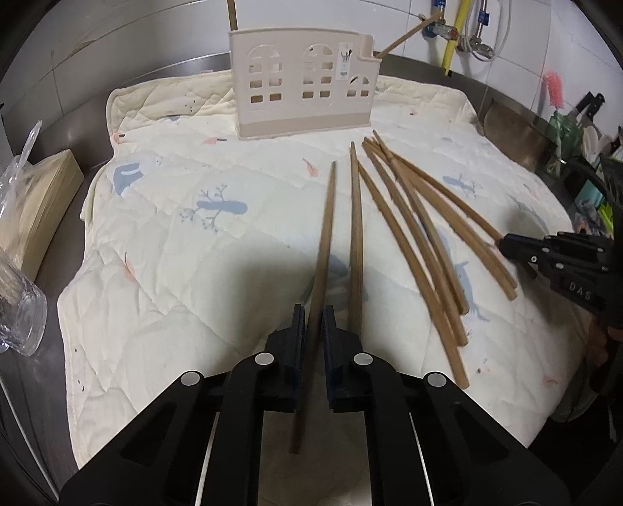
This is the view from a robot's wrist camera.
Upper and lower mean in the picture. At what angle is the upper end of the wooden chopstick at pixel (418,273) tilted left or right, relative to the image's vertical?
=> 26° left
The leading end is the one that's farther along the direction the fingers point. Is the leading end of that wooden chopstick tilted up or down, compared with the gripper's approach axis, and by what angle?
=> 37° up
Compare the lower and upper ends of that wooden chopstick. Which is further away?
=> upper
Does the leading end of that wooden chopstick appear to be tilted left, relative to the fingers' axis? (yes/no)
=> yes
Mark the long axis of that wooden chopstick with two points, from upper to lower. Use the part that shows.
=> (357,164) and (464,388)
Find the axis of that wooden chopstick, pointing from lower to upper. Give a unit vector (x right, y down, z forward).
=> [-0.19, -0.78, 0.60]
